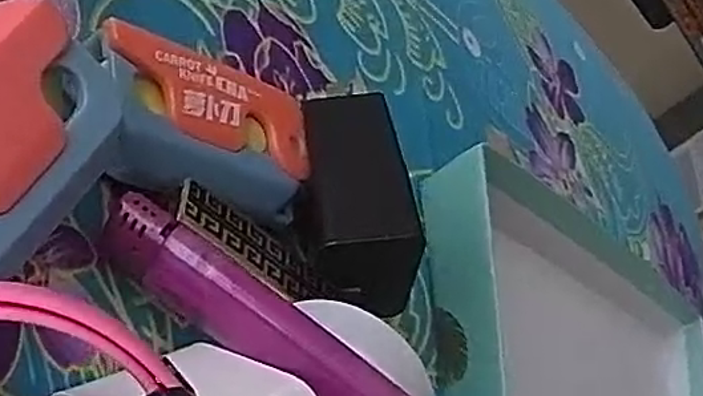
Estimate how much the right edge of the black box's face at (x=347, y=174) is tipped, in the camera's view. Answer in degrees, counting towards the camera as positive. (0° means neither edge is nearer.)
-3
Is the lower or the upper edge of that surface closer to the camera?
The lower edge.
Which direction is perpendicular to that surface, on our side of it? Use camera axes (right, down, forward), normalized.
(0.04, -0.63, -0.77)
